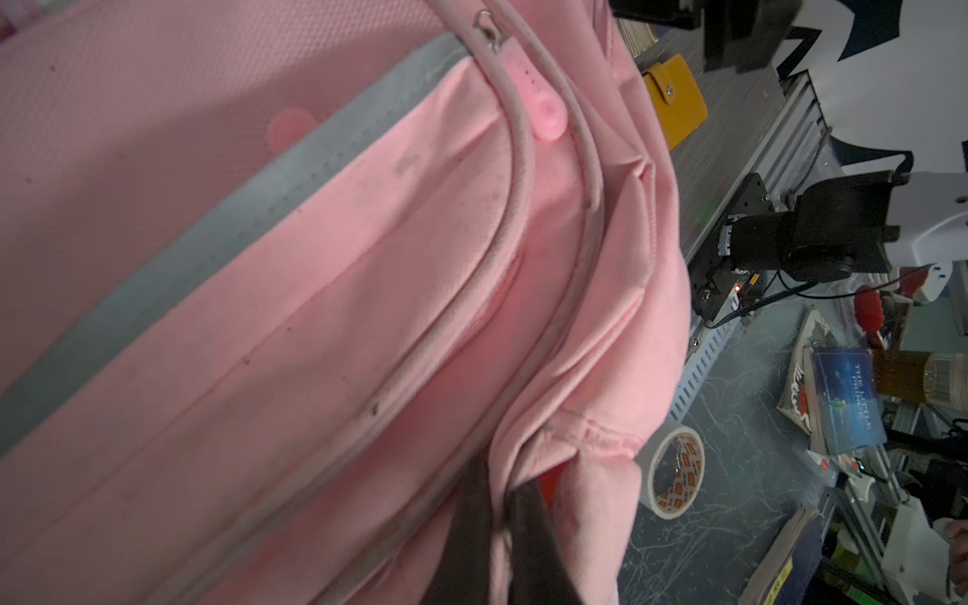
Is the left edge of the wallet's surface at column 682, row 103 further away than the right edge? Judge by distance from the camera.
No.
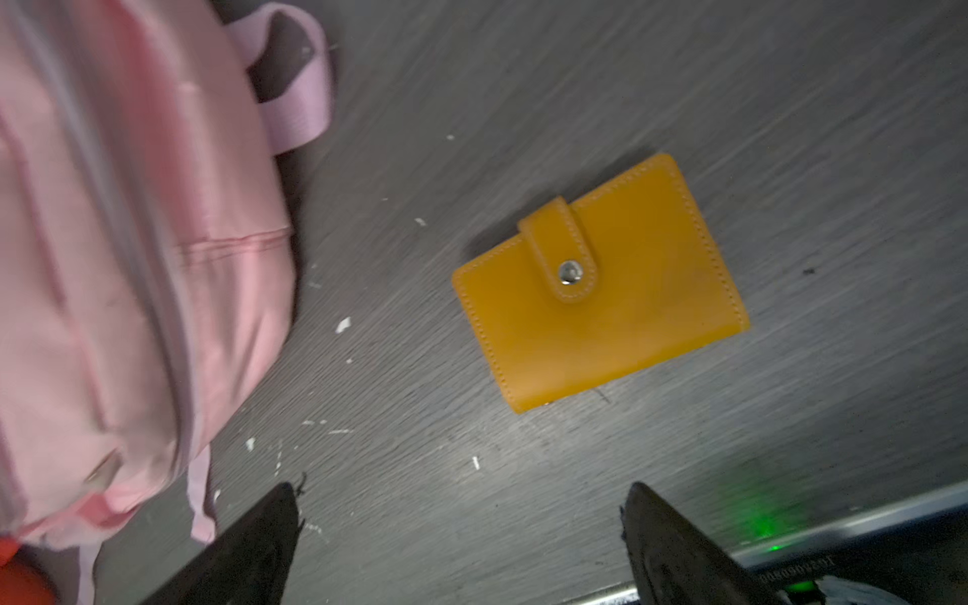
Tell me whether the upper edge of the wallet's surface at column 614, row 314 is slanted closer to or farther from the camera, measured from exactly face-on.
Closer.
